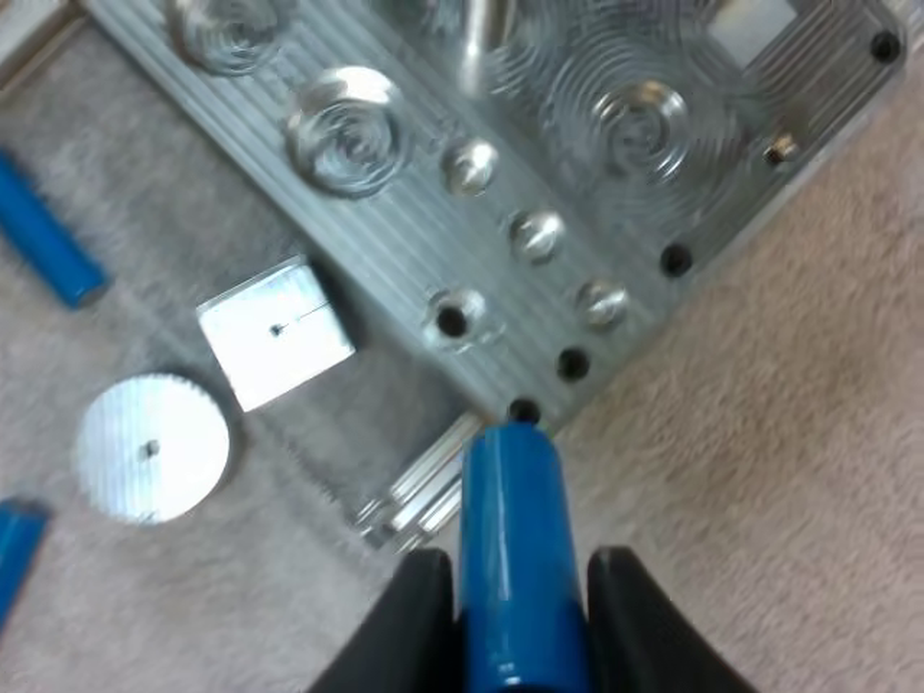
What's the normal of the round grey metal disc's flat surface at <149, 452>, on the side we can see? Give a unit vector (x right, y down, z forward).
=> [0.04, -0.03, -1.00]
